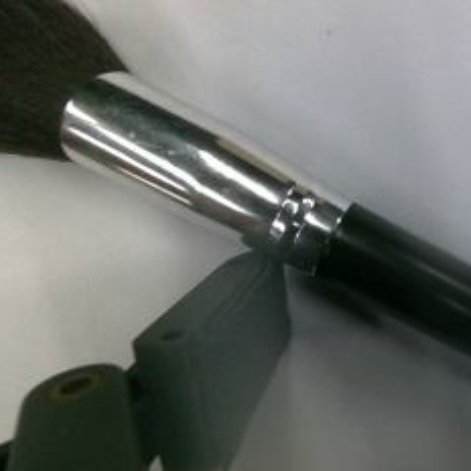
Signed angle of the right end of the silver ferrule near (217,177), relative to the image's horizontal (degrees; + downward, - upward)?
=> 27
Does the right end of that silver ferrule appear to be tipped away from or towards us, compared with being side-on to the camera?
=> Towards us
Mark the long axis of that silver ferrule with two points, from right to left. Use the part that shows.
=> (332,236) and (69,101)
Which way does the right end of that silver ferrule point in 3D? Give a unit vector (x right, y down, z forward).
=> (0.83, 0.46, -0.32)
